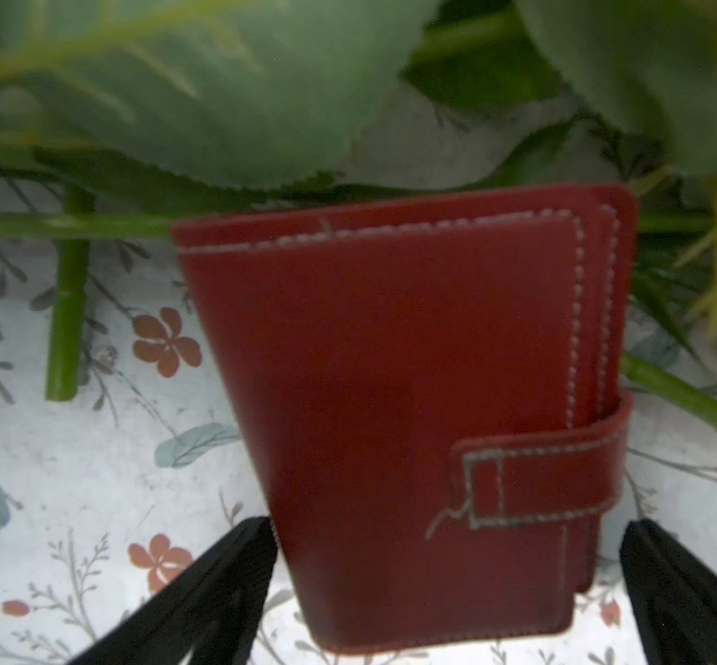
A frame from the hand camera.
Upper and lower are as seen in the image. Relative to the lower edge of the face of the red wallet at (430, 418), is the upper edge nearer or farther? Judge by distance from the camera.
Nearer
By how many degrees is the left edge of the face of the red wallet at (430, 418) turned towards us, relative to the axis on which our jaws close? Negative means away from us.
1
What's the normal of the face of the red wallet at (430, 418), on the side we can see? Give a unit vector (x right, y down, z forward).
(-0.22, 0.38, -0.90)
